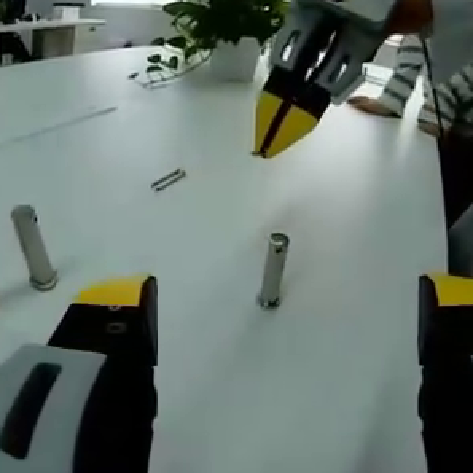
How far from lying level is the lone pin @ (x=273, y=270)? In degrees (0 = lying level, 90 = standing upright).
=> 89°.
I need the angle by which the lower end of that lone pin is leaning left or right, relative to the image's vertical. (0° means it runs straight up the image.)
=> Left by 10°.
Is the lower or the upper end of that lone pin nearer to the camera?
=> Upper.
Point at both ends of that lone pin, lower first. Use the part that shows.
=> (x=266, y=308) and (x=280, y=232)
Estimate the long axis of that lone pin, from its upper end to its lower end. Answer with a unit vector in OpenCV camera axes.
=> (-0.07, 0.77, 0.63)
